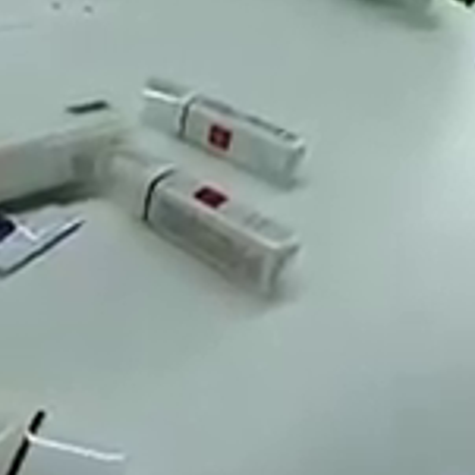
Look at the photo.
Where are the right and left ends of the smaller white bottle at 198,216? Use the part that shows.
288,268 and 107,166
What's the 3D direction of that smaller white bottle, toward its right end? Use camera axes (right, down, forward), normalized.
x=0.84, y=0.47, z=-0.28
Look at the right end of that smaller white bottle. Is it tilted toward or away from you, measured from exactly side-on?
toward me
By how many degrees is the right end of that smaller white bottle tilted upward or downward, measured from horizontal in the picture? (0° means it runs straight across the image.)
downward by 29 degrees
